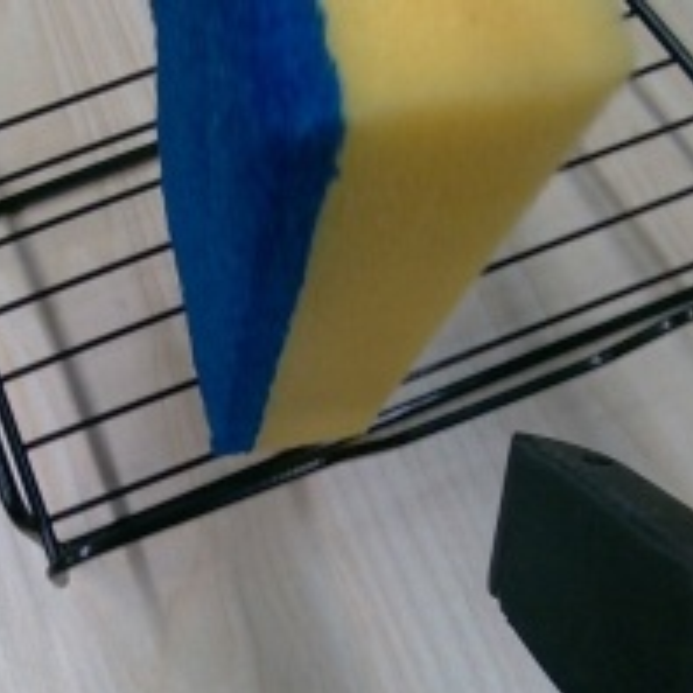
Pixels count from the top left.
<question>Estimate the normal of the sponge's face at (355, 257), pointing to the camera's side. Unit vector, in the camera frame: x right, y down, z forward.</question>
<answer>(0.22, 0.90, -0.38)</answer>
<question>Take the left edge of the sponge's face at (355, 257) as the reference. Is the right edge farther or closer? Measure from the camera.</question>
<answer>farther</answer>
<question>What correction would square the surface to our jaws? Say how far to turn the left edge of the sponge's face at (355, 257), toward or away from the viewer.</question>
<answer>turn it 8° away from the viewer</answer>
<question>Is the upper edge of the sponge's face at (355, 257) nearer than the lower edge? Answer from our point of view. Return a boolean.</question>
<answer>true</answer>
